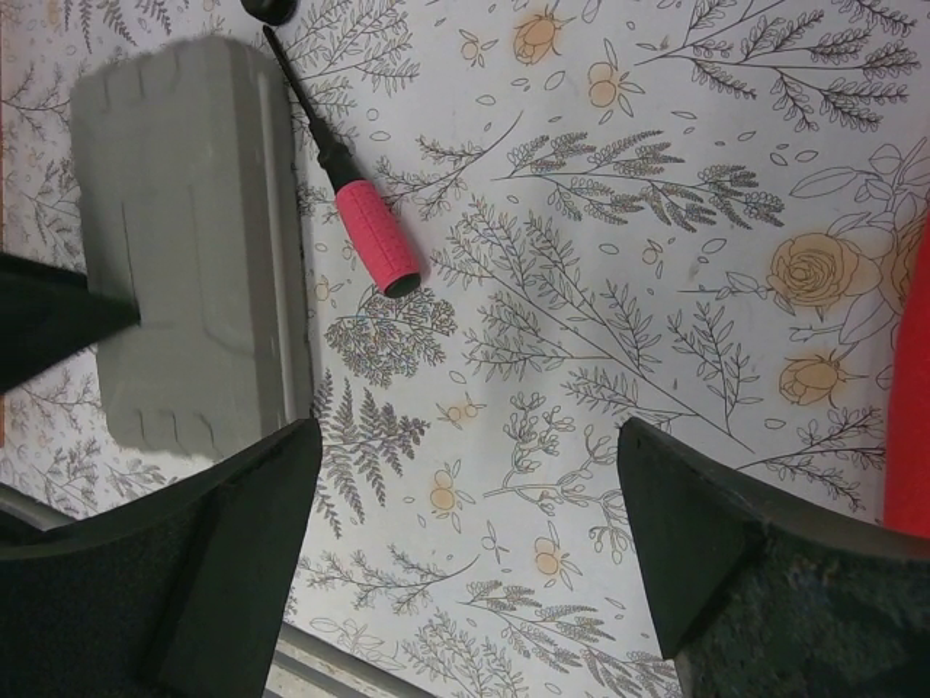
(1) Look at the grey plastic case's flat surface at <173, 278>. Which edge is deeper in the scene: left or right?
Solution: left
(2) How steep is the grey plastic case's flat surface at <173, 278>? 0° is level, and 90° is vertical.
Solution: 2°
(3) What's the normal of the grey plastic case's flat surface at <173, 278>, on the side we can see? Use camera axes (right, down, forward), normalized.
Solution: (-0.40, 0.11, -0.91)
